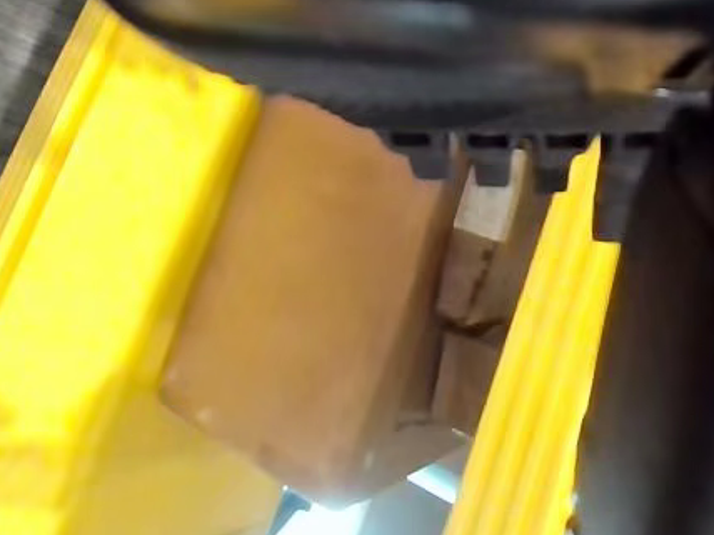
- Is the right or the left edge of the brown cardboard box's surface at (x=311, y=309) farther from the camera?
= The left edge
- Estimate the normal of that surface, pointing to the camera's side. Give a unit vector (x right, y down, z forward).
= [-0.62, -0.02, -0.78]
